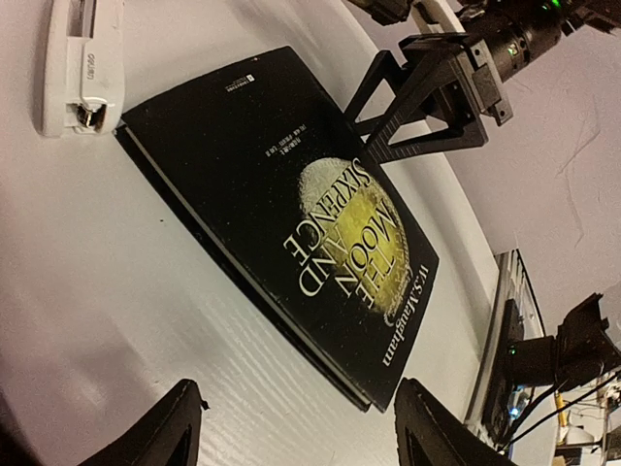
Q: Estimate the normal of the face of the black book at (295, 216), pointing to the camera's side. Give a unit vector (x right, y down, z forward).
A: [0.62, -0.29, -0.73]
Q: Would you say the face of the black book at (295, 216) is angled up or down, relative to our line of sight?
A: up
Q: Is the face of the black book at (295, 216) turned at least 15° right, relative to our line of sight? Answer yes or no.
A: yes
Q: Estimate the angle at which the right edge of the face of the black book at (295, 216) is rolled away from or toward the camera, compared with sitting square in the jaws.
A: 37° away
